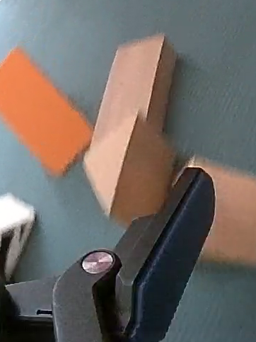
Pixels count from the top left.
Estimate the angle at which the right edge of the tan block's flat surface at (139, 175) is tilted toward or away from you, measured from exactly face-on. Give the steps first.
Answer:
Normal (right, down, forward): [0.76, -0.01, -0.65]
Result: away by 51°
